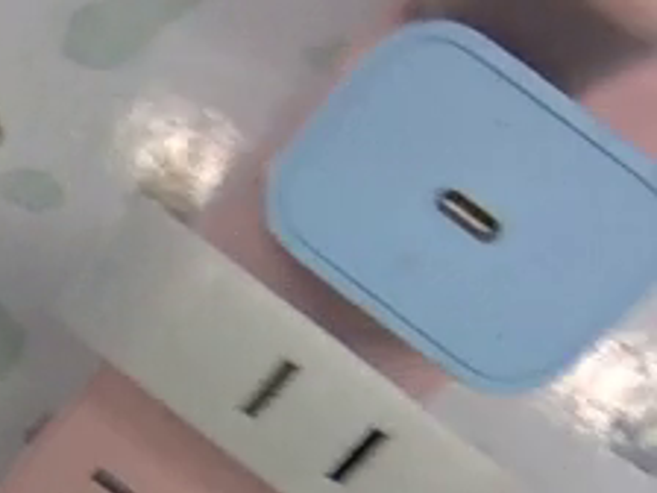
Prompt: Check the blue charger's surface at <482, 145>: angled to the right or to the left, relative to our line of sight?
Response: right

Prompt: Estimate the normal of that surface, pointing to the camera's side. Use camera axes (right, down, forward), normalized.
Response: (0.12, -0.01, -0.99)

